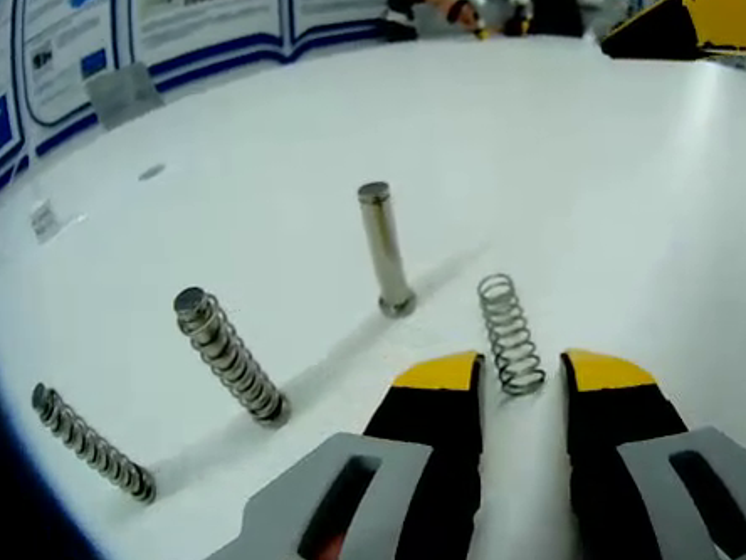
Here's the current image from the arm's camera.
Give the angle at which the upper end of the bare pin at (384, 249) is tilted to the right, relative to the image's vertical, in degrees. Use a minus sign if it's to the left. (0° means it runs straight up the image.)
-13
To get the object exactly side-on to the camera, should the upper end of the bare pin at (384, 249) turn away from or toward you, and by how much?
turn it away from me by 39 deg
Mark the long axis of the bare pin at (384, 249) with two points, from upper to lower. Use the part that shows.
(370, 182) and (401, 315)
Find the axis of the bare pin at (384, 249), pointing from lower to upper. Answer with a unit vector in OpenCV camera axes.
[-0.20, -0.72, -0.67]
